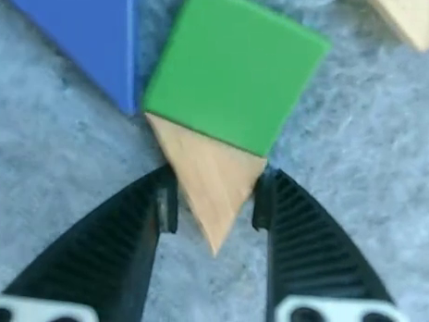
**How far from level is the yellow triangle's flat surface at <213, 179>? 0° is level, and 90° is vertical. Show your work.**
Normal (right, down, forward): x=-0.01, y=0.52, z=-0.85
Up: x=0.01, y=0.49, z=-0.87
Result: 3°

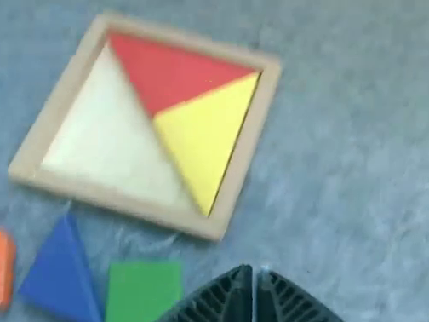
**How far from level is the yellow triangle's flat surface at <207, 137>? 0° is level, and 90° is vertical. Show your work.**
Normal (right, down, forward): x=-0.08, y=-0.43, z=-0.90
Up: x=-0.10, y=-0.42, z=-0.90
Result: 1°

